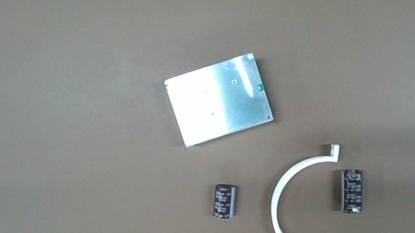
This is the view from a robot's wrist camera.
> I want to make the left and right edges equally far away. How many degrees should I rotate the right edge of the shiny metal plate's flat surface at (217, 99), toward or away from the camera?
Turn it away from the camera by 5°.
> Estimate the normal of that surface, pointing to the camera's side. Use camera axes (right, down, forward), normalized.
[-0.12, 0.02, -0.99]
